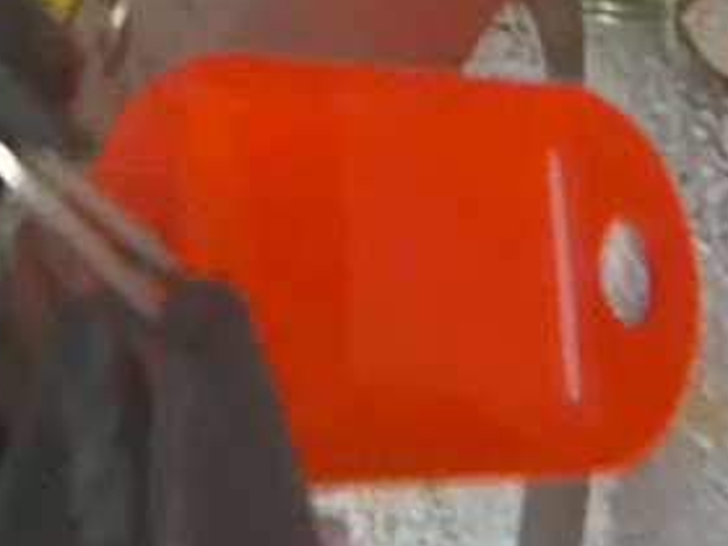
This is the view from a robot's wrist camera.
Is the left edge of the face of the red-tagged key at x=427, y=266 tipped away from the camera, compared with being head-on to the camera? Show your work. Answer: Normal (right, down, forward): (0.64, -0.06, -0.77)
Result: No
